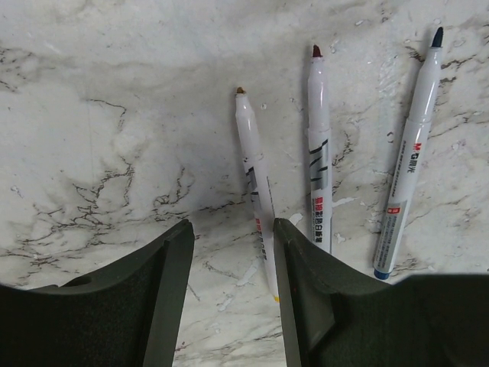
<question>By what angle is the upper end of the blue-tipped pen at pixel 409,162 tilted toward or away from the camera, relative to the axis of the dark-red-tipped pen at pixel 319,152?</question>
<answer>away by 2°</answer>
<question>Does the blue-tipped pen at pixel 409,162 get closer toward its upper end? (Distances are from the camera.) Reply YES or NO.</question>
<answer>YES</answer>
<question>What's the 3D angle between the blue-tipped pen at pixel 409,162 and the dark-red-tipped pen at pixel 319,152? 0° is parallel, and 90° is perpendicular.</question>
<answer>5°</answer>
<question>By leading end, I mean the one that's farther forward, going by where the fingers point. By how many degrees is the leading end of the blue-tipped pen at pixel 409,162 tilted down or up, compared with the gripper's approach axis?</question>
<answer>up by 71°</answer>
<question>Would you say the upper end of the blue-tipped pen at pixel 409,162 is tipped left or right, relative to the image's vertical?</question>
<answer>right</answer>
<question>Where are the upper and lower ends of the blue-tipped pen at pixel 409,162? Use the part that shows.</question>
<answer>442,27 and 380,279</answer>
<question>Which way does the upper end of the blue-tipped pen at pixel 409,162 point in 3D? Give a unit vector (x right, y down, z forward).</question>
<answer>(-0.06, -0.86, -0.50)</answer>
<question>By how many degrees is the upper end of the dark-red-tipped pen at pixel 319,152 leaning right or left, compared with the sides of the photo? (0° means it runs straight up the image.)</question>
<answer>left by 1°</answer>
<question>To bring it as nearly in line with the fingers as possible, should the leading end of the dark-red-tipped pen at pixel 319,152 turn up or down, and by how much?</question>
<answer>turn it down by 70°</answer>
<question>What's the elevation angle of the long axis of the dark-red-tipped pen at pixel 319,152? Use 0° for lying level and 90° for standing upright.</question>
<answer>3°</answer>
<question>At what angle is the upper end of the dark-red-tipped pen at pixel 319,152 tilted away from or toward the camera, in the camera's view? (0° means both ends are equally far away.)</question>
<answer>toward by 28°</answer>
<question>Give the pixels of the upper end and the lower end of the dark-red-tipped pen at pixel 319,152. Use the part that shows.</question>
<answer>316,45 and 321,253</answer>
